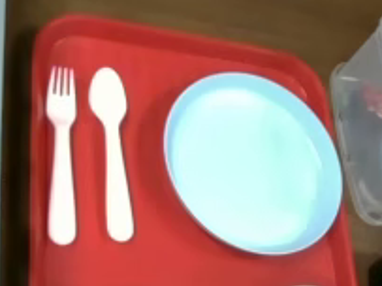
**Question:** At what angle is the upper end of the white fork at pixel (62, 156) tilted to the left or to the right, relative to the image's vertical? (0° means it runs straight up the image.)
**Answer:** 1 deg to the left

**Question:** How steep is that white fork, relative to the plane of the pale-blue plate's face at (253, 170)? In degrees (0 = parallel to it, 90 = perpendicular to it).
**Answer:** 1 deg

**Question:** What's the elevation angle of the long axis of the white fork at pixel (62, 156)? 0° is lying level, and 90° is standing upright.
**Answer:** 0 deg

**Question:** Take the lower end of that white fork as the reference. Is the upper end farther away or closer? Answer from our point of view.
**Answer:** Farther away

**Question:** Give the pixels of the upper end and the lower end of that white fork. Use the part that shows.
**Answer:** (61, 66) and (63, 243)

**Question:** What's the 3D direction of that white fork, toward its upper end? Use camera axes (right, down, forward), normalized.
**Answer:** x=-0.08, y=-0.89, z=0.45

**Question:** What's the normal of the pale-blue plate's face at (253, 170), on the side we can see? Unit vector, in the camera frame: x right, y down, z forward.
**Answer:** x=0.37, y=-0.43, z=-0.83

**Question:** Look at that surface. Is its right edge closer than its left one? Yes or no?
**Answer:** No

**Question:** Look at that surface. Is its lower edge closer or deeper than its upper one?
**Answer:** Closer

